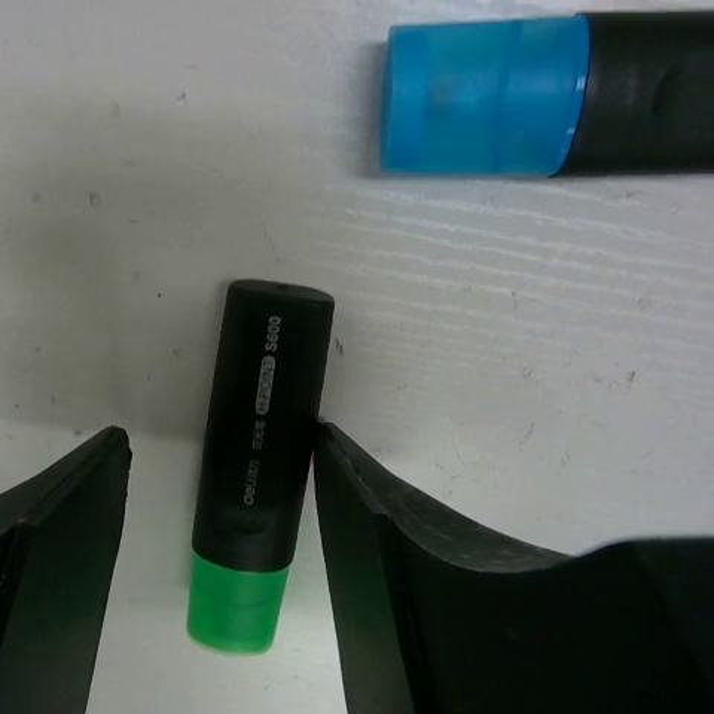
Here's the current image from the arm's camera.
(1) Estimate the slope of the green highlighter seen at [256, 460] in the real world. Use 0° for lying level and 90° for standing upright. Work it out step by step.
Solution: Ends: lower [227, 652]; upper [283, 283]
Axis, upper to lower (right, down, forward): (-0.18, 0.93, 0.31)
Up: (0.06, 0.40, -0.91)
Result: 5°
